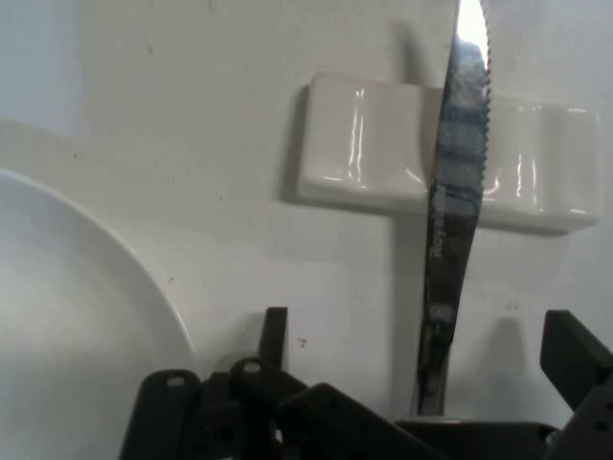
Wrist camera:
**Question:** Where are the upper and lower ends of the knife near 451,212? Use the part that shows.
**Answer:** 478,0 and 427,415

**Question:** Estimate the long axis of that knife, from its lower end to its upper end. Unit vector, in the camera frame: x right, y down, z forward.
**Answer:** (0.11, -0.99, -0.03)

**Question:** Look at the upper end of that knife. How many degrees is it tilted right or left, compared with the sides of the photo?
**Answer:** right by 7 deg

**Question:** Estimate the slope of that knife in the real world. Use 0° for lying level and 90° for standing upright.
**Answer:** 9 deg

